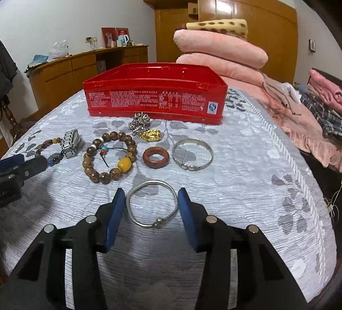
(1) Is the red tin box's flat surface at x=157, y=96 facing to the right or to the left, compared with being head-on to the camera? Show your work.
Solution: Normal (right, down, forward): x=-0.11, y=0.65, z=-0.75
Result: Left
